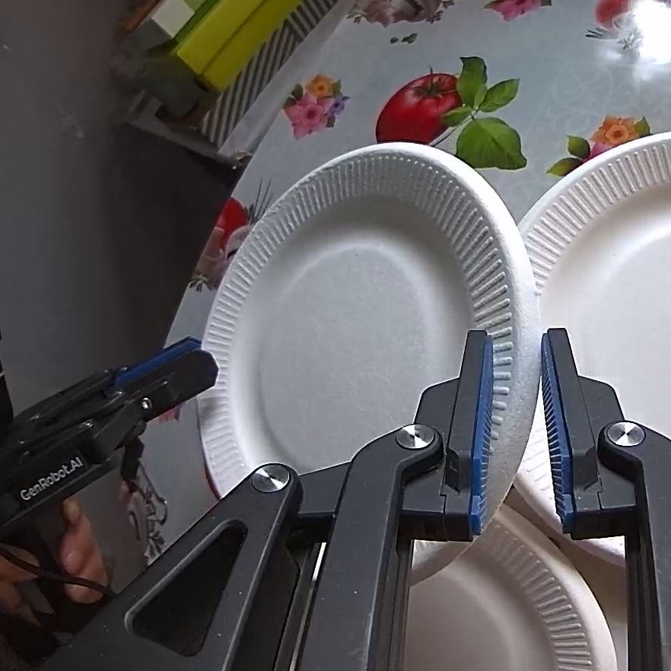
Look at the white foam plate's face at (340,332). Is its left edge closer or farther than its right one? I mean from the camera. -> farther
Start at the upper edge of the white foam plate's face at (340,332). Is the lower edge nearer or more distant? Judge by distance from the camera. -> nearer
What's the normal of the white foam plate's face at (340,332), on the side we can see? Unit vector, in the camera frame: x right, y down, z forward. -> [-0.70, -0.20, -0.69]
